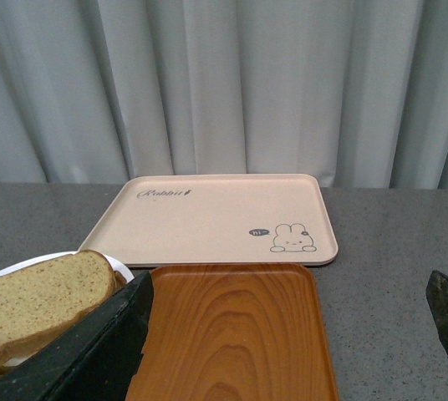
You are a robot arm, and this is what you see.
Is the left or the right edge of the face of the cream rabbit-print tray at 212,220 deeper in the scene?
left

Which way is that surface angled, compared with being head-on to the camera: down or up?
up

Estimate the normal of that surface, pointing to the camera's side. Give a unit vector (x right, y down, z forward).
[-0.07, -0.85, -0.53]

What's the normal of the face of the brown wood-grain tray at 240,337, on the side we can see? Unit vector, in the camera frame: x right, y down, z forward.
[-0.07, -0.86, -0.51]

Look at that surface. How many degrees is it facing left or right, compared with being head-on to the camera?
left by 4 degrees

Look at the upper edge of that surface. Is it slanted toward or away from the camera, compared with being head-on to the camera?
away

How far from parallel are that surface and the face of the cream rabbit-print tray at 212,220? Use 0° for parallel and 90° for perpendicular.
1 degree

